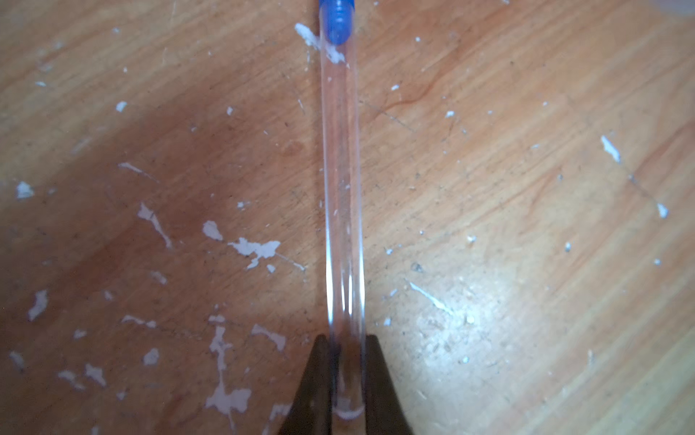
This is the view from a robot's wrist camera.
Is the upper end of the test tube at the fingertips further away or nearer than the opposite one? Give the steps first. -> Ends: upper (335, 0); lower (352, 433)
Axis, lower to upper (right, down, forward): [-0.04, -1.00, 0.08]
Result: further away
